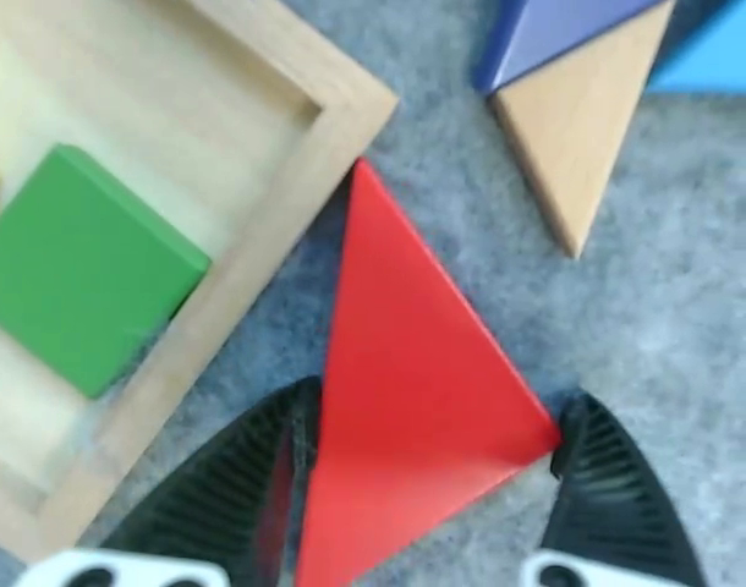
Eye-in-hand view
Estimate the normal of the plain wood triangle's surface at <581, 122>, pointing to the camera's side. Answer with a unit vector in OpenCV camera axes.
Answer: (-0.03, 0.16, -0.99)
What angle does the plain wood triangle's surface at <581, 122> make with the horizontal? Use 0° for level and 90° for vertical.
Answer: 2 degrees
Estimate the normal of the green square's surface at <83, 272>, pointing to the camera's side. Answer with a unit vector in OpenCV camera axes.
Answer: (-0.02, 0.18, -0.98)
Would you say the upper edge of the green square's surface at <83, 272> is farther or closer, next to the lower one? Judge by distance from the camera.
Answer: Closer
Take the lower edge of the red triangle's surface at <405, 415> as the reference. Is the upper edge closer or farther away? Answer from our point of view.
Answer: Closer
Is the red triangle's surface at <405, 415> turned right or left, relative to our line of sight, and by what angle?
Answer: 2 degrees left
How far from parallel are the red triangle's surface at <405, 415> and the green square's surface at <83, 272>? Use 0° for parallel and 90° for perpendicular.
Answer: 4 degrees
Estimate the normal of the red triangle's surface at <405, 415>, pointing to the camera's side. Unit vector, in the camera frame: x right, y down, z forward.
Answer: (-0.09, 0.20, -0.98)
